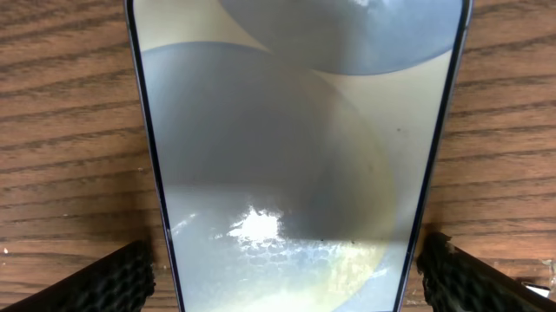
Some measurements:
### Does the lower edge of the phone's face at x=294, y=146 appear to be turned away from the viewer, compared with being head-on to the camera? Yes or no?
Yes

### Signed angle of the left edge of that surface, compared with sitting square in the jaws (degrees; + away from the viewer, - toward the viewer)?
1

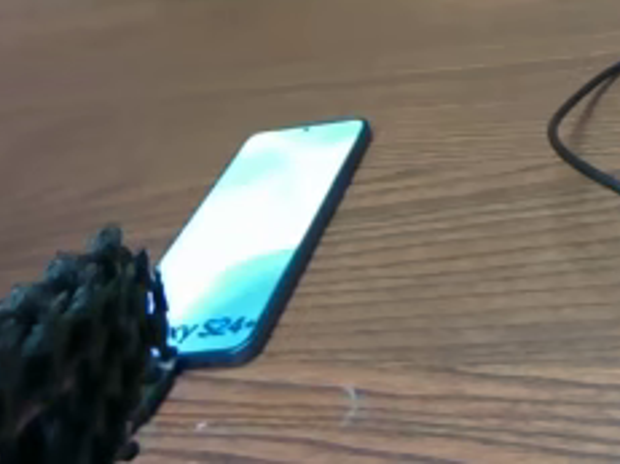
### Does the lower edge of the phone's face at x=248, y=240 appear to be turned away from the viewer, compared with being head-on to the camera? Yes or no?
No

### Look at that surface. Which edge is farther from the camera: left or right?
The left edge

